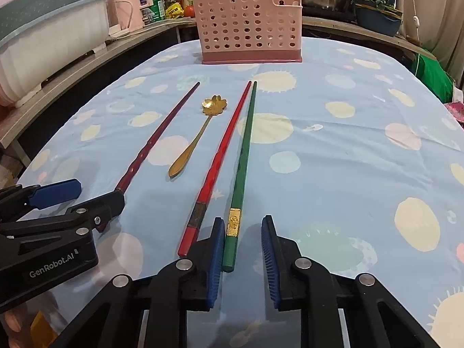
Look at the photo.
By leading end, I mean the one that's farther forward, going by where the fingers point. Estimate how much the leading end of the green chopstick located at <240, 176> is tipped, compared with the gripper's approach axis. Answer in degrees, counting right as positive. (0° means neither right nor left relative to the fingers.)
7
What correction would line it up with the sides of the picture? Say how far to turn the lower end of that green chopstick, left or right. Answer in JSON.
{"turn": "right", "degrees": 9}
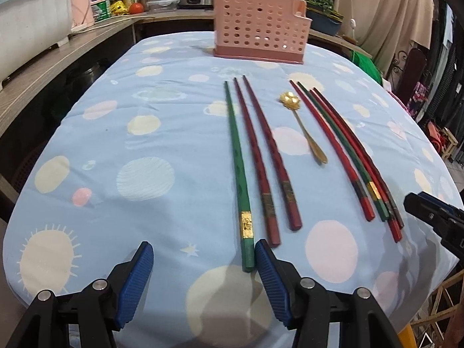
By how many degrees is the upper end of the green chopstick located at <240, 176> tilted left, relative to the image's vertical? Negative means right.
7
